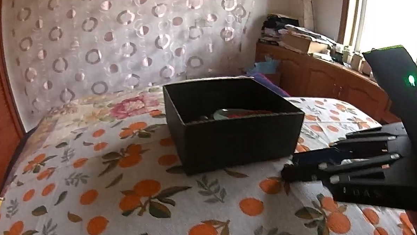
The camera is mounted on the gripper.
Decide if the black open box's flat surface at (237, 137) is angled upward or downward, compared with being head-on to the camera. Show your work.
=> Normal (right, down, forward): x=0.30, y=0.42, z=-0.86
Result: downward
